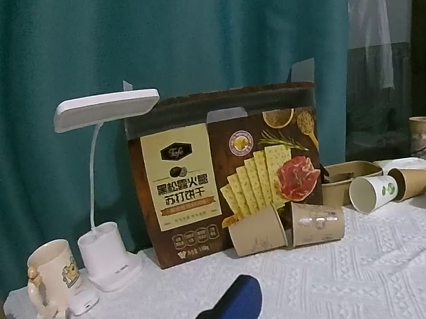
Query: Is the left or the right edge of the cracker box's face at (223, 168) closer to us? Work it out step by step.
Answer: Normal (right, down, forward): (0.16, 0.15, -0.97)
Result: the left edge
